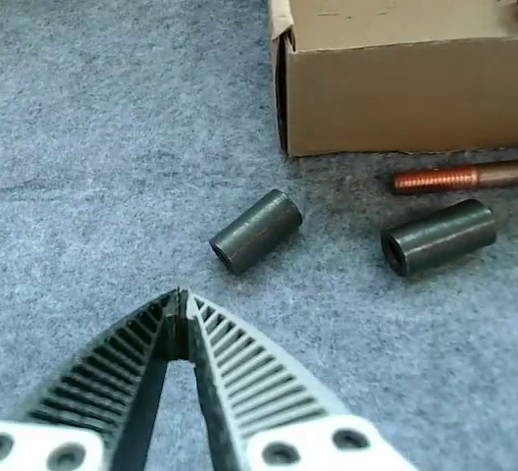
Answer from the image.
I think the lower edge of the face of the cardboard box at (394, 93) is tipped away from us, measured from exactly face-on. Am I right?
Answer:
Yes
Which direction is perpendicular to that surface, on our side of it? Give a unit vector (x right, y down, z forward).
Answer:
x=0.00, y=0.93, z=-0.37
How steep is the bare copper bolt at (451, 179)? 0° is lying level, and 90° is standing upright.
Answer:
4°
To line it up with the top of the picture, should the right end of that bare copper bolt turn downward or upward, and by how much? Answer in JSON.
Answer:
{"turn": "down", "degrees": 5}
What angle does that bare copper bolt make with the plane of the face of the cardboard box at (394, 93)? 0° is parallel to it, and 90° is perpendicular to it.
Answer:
2°
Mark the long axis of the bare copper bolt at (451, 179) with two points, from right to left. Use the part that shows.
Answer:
(517, 173) and (391, 184)
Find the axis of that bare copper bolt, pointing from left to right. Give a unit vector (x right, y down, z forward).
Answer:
x=0.99, y=-0.07, z=-0.11
